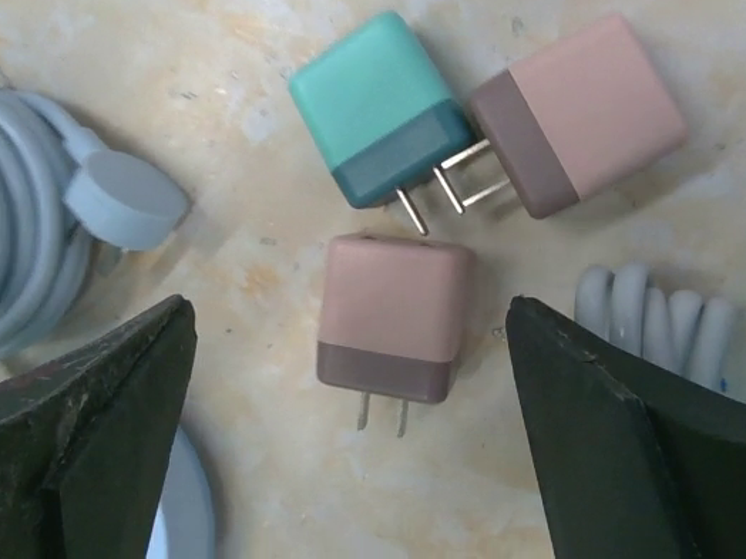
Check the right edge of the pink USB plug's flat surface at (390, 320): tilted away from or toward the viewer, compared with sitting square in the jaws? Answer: Toward the viewer
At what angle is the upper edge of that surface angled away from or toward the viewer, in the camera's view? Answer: Toward the viewer by 7 degrees
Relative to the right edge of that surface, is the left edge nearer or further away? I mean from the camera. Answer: Further away
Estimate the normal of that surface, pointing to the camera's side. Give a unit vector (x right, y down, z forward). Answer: x=-0.27, y=0.05, z=-0.96
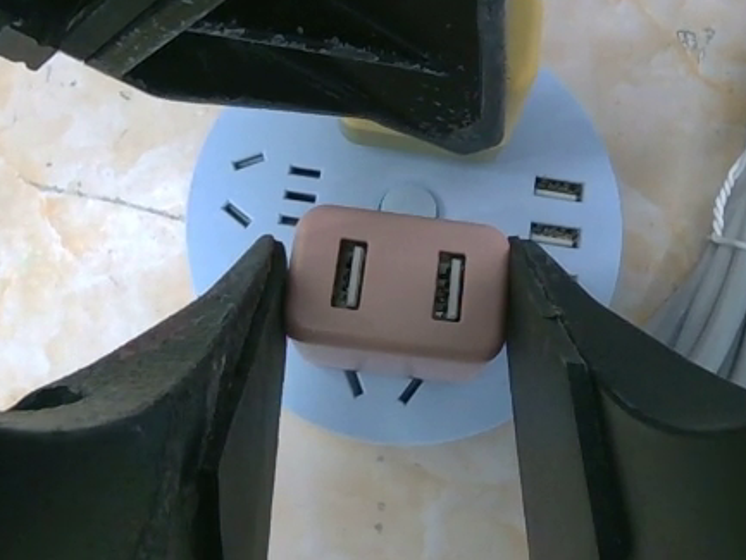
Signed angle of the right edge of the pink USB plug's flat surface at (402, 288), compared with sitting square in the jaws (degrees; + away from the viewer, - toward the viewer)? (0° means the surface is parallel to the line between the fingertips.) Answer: 1
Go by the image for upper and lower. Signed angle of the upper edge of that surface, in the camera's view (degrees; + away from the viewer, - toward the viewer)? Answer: 16
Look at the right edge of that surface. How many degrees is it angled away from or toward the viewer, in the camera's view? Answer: 0 degrees
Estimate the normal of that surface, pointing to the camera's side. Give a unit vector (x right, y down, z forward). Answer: x=-0.03, y=-0.29, z=-0.96
